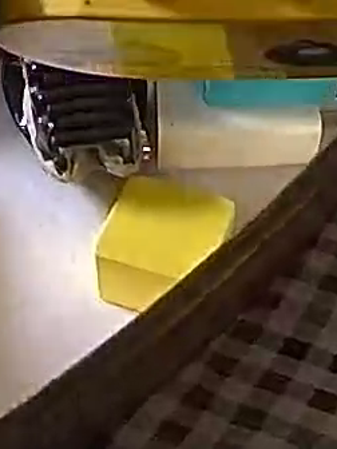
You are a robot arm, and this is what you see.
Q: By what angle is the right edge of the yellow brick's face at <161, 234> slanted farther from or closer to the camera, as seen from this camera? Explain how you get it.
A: Normal (right, down, forward): (-0.02, -0.57, -0.82)
Result: 1° closer to the camera
